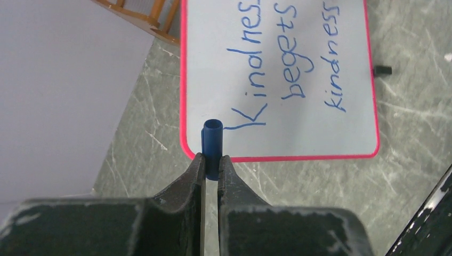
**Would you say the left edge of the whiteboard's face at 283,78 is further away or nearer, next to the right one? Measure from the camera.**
nearer

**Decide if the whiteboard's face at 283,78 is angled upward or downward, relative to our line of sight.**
upward

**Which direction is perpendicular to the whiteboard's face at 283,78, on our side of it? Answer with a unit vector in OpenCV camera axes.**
[0.35, -0.10, -0.93]

